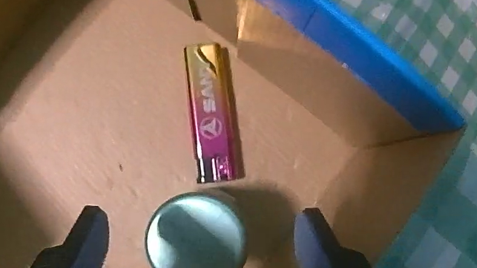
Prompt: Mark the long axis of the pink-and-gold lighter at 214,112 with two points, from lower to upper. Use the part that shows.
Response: 222,181 and 206,42

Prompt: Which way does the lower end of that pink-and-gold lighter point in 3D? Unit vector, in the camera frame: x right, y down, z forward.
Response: (0.12, 0.98, -0.13)

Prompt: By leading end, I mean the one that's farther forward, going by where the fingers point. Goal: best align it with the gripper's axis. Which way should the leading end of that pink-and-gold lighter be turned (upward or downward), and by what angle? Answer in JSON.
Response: {"turn": "down", "degrees": 65}

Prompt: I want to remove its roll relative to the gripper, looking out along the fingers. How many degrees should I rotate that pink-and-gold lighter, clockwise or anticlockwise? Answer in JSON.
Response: {"turn": "clockwise", "degrees": 7}

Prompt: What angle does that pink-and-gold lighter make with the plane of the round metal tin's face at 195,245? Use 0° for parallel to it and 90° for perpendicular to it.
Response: 1°.

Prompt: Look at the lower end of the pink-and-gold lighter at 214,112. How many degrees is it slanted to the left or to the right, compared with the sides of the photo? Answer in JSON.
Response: {"direction": "right", "degrees": 7}

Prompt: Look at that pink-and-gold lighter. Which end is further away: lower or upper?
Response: The upper end.

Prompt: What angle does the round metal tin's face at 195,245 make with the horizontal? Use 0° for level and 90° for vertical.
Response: 1°.

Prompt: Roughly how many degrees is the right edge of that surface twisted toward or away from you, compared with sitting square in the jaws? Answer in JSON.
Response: {"direction": "toward", "degrees": 6}

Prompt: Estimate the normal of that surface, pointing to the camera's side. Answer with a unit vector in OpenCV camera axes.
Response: (0.00, -0.11, -0.99)

